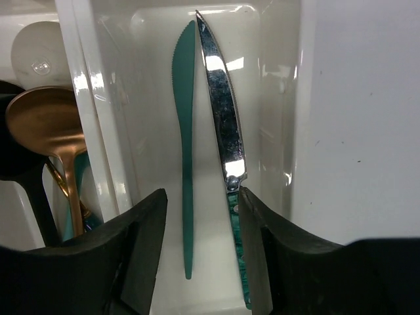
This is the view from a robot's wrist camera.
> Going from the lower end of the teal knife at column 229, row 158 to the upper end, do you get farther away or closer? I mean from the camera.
closer
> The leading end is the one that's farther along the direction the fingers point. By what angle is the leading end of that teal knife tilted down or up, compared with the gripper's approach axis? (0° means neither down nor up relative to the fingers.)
58° up
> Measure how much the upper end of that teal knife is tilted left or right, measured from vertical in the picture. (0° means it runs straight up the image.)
7° left
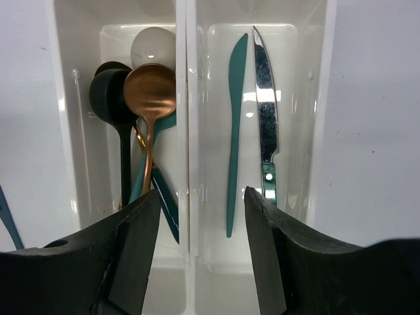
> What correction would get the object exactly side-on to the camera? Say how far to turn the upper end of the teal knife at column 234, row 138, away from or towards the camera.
turn it 8° away from the camera
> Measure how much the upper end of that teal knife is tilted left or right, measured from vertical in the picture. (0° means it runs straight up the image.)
3° right
